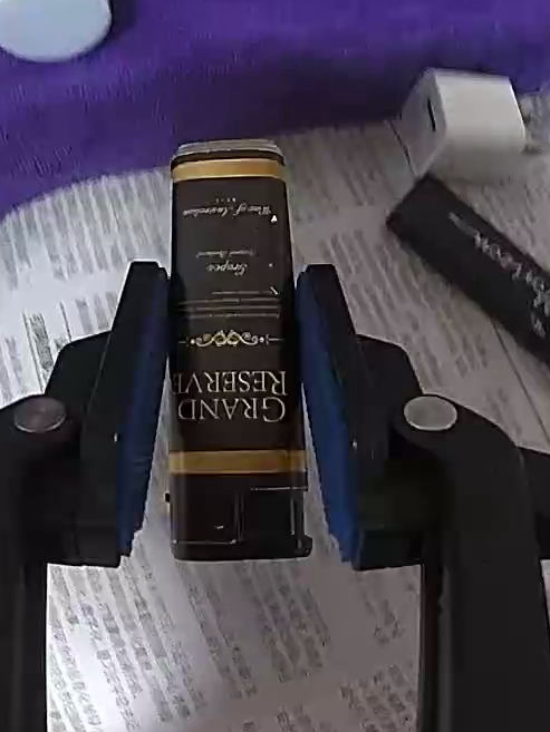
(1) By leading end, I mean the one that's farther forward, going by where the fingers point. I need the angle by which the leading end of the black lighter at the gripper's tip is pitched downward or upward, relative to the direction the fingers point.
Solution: 43° upward
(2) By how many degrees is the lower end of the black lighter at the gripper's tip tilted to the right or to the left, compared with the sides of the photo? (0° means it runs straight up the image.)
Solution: 2° to the right
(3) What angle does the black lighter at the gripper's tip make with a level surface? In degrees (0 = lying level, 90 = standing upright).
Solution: 3°
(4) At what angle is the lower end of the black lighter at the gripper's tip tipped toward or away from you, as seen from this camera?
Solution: 13° toward me
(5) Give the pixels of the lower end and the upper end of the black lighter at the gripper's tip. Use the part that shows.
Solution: (241, 561) and (229, 139)
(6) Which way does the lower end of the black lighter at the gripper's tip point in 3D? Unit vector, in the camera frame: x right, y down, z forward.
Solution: x=0.05, y=0.98, z=-0.18
